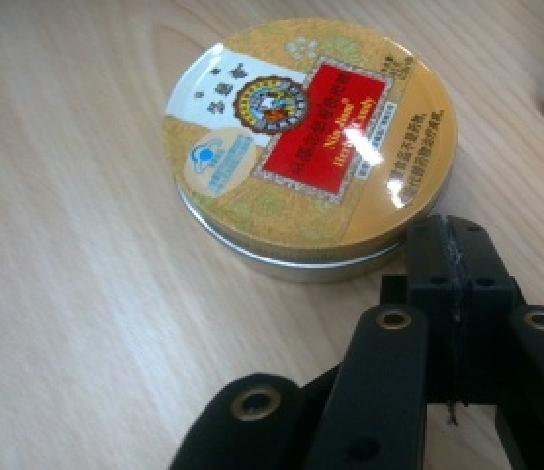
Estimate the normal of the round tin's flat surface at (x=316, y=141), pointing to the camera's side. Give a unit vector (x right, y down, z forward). [-0.20, -0.34, -0.92]
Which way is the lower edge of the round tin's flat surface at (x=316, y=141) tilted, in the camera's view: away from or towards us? Towards
